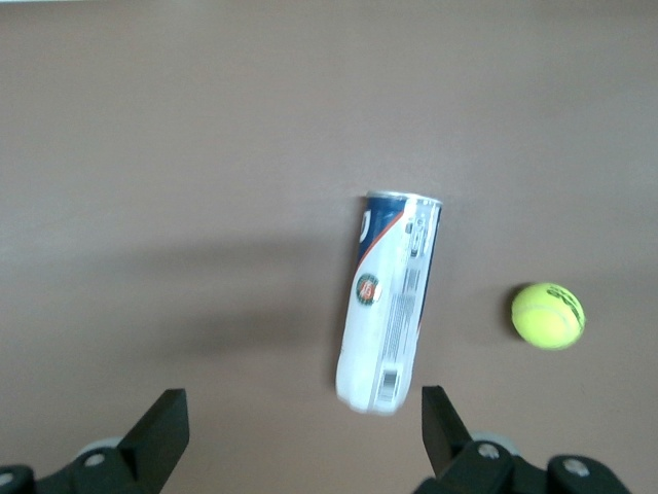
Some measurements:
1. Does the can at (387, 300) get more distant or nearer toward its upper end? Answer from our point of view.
nearer
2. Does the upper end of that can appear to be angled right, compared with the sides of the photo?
yes
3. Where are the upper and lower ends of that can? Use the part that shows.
(407, 192) and (365, 413)
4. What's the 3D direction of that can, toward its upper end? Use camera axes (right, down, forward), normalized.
[0.17, -0.98, -0.07]
